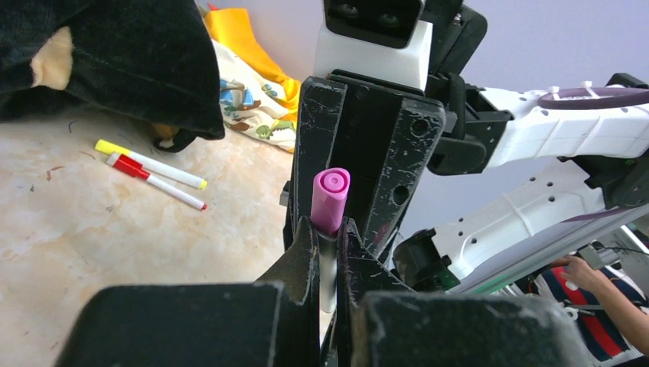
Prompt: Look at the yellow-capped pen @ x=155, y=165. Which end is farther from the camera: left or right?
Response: right

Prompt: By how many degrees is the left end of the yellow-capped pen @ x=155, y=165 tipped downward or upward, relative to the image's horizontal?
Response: 23° up

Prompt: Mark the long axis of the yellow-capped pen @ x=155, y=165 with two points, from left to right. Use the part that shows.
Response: x=97, y=141 and x=205, y=186

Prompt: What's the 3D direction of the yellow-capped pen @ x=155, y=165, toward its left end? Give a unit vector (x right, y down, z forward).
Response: (-0.67, -0.39, -0.63)

